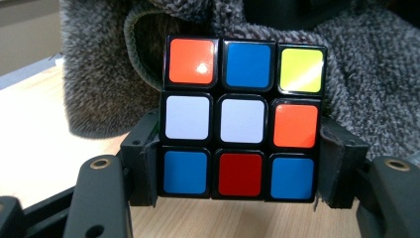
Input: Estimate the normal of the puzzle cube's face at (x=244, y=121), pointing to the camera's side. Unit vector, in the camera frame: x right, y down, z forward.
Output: [-0.01, 0.07, -1.00]
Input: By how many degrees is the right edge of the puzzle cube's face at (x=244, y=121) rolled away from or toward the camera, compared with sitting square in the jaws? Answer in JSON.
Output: {"direction": "toward", "degrees": 1}
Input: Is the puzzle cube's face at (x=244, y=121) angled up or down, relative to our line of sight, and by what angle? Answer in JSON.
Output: {"direction": "down", "degrees": 5}
